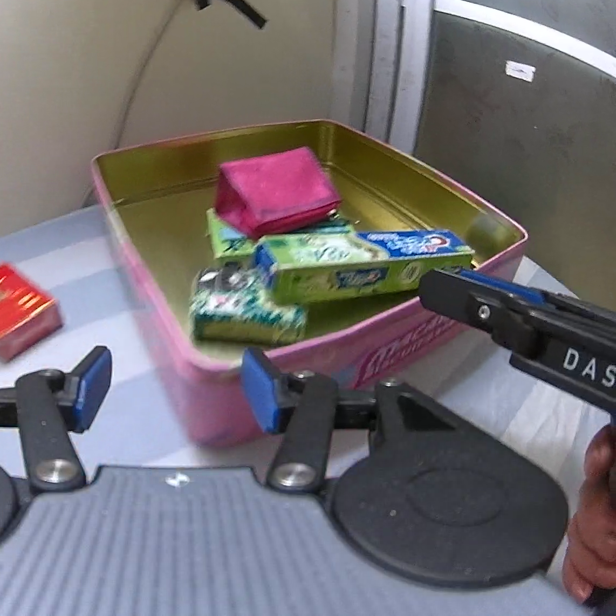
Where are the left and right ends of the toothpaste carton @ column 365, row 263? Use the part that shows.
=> column 255, row 277 and column 472, row 247
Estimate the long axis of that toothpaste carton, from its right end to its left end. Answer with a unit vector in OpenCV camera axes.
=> [-0.88, 0.14, -0.46]
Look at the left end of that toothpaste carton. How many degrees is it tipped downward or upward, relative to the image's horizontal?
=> 8° down
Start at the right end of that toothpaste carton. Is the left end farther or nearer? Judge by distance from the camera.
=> Nearer
